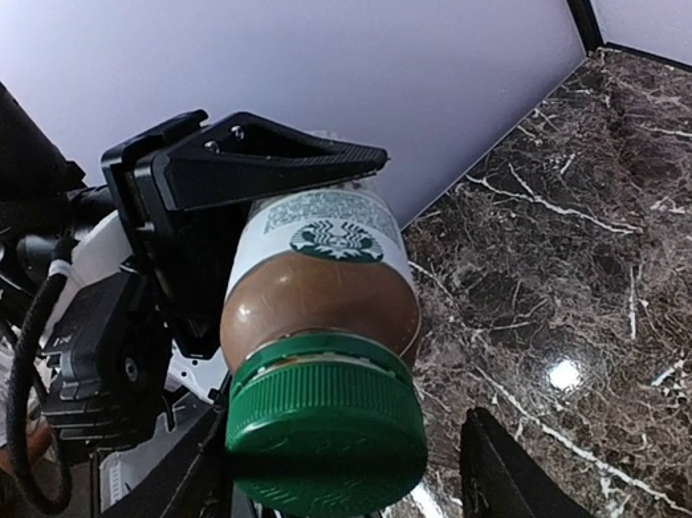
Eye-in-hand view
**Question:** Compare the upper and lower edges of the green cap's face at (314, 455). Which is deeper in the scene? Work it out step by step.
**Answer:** Normal (right, down, forward): [0.01, 0.39, -0.92]
Result: the lower edge

